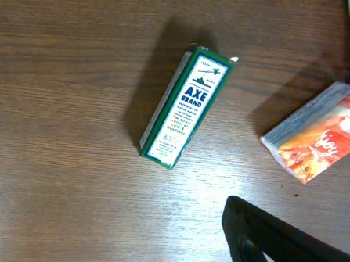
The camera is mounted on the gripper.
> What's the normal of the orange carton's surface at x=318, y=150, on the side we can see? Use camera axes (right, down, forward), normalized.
[0.32, 0.42, -0.85]
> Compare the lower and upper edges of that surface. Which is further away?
Lower.
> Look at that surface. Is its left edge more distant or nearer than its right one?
Nearer.
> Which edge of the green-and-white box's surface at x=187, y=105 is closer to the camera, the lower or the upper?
Upper.
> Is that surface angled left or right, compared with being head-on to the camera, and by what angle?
21° right.
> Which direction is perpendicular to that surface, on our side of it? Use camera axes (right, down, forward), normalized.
[0.30, 0.36, -0.88]
